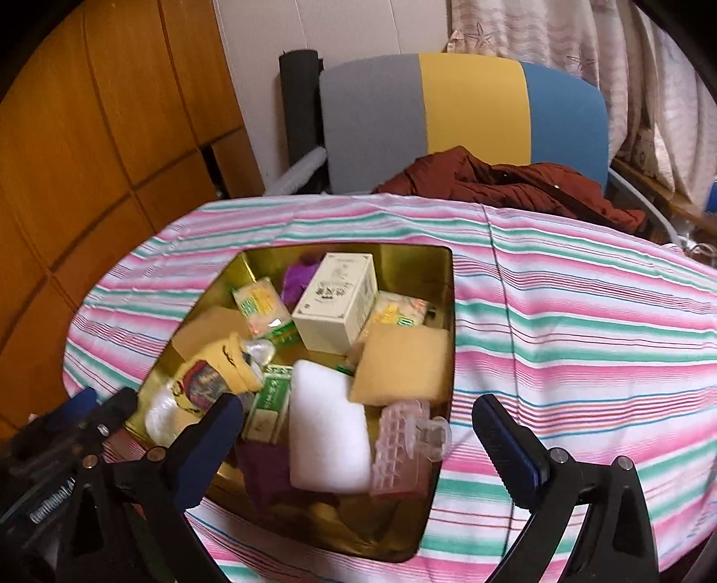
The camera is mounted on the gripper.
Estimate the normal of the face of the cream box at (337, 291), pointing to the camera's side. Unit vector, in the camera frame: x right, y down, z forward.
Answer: (-0.16, -0.72, -0.67)
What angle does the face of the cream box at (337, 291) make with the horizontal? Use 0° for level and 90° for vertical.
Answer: 0 deg.
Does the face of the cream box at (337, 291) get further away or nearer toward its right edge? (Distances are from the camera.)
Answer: Nearer.
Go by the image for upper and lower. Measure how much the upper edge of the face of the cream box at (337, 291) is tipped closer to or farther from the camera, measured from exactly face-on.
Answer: Farther from the camera by 48 deg.
